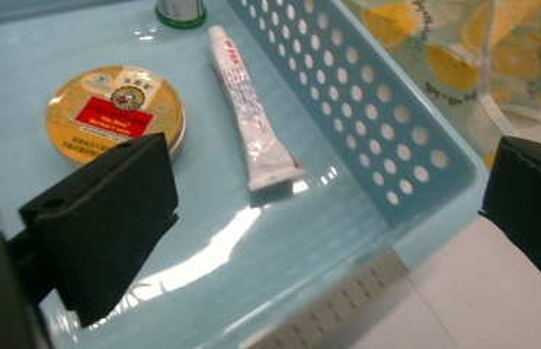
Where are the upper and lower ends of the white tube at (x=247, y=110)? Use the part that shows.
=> (x=214, y=26) and (x=277, y=184)
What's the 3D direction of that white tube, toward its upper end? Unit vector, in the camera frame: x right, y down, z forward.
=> x=-0.35, y=-0.87, z=0.34
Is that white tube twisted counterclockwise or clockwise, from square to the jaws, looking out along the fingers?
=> CCW
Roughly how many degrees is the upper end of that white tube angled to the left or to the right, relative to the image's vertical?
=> 22 deg left
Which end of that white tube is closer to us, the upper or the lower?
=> lower
